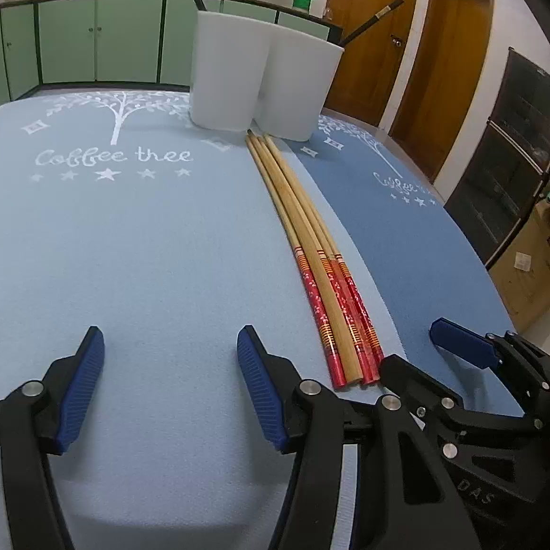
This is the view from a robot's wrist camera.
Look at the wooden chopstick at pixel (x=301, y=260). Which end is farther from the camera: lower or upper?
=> The upper end.
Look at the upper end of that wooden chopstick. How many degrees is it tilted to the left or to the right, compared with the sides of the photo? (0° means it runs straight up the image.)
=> To the left by 21 degrees.
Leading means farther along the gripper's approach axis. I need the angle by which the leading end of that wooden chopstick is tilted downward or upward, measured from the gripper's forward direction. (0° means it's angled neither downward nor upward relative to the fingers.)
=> Upward by 35 degrees.
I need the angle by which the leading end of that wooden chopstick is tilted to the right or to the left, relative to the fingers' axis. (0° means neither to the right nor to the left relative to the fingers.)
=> To the left by 2 degrees.
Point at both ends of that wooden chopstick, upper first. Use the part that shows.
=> (x=246, y=138) and (x=339, y=388)
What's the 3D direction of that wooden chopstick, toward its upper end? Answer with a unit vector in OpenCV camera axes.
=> x=-0.25, y=-0.80, z=0.54
